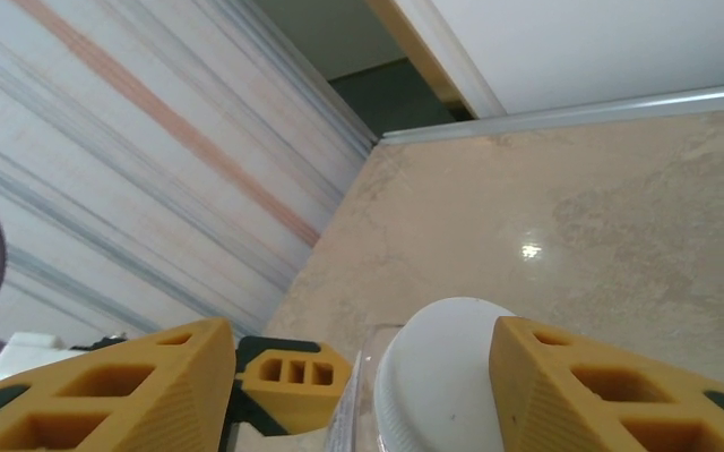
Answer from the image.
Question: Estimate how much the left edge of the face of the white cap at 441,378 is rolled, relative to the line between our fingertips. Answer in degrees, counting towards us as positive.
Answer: -12

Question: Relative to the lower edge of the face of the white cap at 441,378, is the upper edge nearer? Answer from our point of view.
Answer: nope

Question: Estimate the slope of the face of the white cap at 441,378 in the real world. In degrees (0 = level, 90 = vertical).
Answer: 26°

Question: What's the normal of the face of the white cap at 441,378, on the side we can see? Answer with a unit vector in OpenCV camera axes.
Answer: x=-0.21, y=-0.64, z=-0.74

